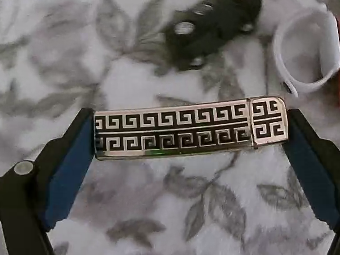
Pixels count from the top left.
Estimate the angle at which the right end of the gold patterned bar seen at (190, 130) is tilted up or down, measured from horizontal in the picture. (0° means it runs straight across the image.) 5° up
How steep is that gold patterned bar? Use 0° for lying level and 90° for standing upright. 0°
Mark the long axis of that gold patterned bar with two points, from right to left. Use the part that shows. (287, 118) and (93, 135)
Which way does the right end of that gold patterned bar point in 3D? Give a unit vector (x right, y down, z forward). [0.99, -0.08, -0.09]
